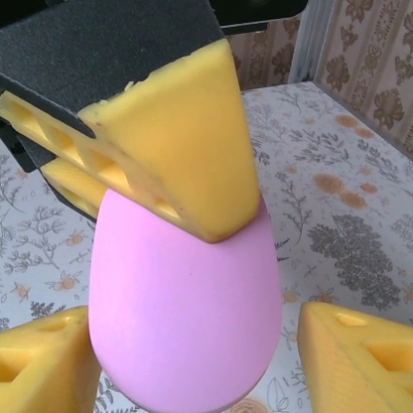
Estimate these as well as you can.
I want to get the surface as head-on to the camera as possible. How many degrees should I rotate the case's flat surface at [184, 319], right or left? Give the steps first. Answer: Normal (right, down, forward): (0.08, -0.39, -0.92)
Result: turn it left by 2 degrees
